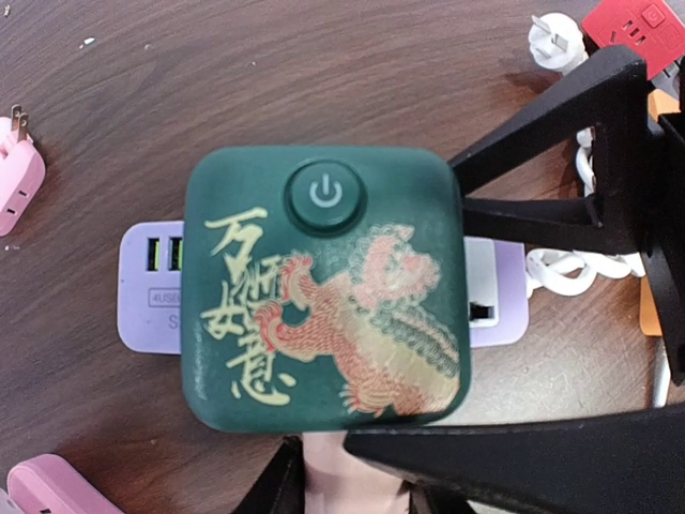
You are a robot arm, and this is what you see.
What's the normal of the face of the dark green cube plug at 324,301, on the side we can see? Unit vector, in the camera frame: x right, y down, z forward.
(0.09, -0.19, -0.98)
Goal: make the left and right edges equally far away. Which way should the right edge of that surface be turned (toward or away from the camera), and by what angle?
Turn it 2° toward the camera
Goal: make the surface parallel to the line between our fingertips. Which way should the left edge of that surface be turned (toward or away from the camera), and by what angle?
Turn it 7° away from the camera
